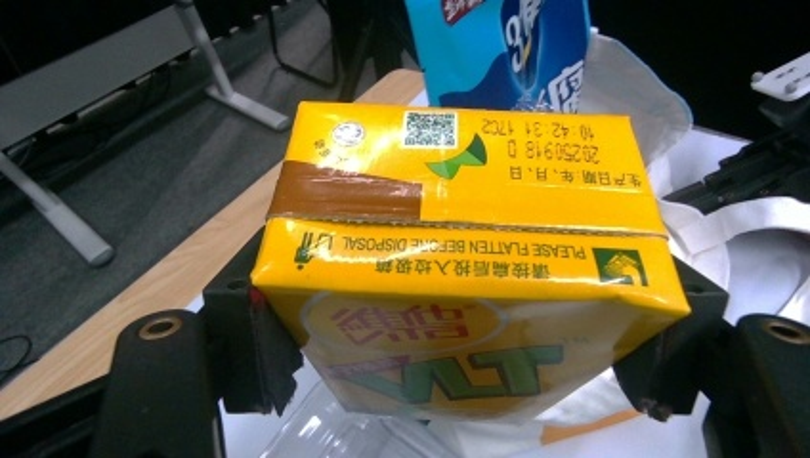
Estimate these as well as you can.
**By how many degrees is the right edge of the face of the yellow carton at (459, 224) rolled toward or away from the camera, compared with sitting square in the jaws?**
toward by 1°

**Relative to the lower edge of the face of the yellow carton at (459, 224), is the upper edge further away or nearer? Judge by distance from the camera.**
further away

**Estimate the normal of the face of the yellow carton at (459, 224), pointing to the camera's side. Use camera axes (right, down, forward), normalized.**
(-0.01, -0.49, -0.87)

